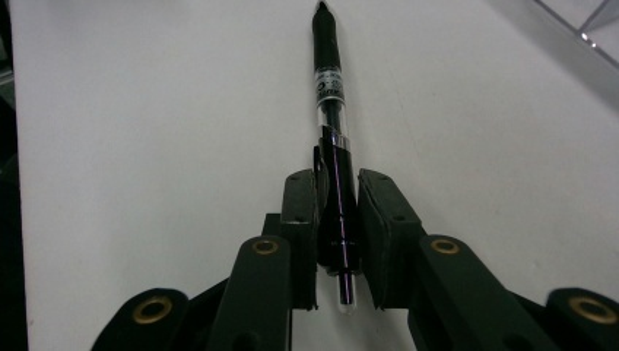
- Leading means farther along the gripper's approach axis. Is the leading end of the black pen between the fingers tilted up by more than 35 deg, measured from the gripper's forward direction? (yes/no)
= yes
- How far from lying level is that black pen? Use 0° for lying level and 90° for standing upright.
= 1 deg
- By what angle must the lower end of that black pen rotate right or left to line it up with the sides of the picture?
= turn it 3 deg left
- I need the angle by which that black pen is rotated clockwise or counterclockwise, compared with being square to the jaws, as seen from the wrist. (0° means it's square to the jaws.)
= 1 deg counterclockwise
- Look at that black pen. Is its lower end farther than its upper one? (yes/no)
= no
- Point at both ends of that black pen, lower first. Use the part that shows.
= (342, 314) and (324, 1)
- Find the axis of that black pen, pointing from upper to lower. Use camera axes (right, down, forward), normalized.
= x=0.02, y=0.90, z=-0.43
